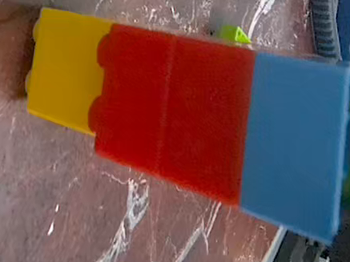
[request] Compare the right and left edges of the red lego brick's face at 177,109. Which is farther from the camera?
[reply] Left.
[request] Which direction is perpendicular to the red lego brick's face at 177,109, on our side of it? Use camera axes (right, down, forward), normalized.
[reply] (-0.51, 0.01, -0.86)
